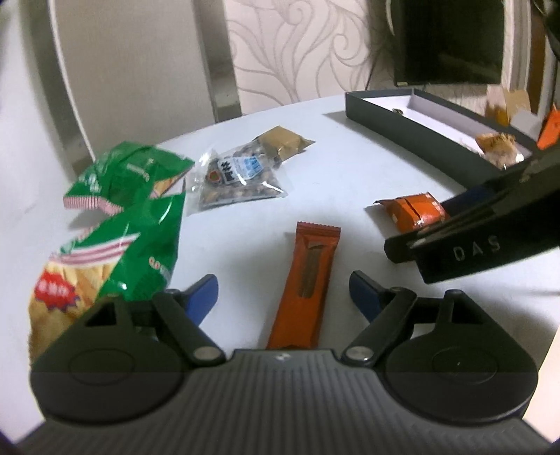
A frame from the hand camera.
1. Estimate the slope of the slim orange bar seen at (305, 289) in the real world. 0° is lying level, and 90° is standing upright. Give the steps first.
Ends: upper (319, 223); lower (290, 354)
Axis, lower to upper (right, down, forward): x=0.24, y=-0.66, z=0.71
Up: x=-0.11, y=-0.73, z=-0.67
Result: 1 deg
